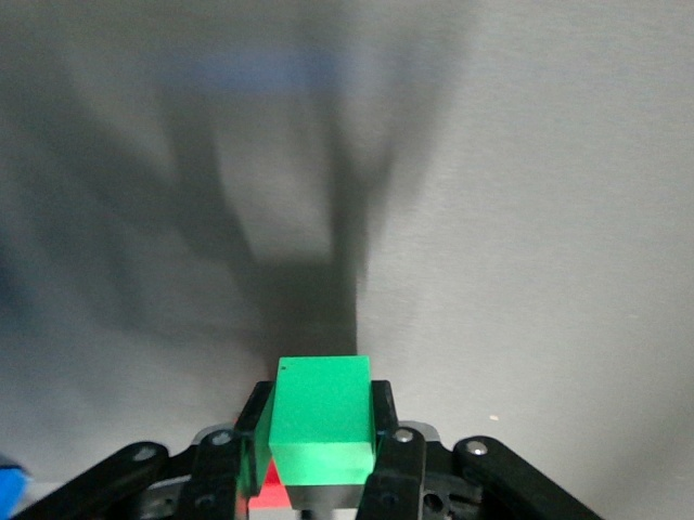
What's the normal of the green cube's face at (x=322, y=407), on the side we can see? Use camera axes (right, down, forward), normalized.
x=-0.04, y=-0.79, z=-0.61

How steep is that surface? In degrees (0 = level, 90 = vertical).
89 degrees

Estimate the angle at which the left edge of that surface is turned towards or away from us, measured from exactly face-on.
6 degrees away

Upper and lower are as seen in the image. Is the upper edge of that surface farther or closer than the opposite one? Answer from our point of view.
farther

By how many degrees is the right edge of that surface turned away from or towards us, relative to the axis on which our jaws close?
1 degree towards

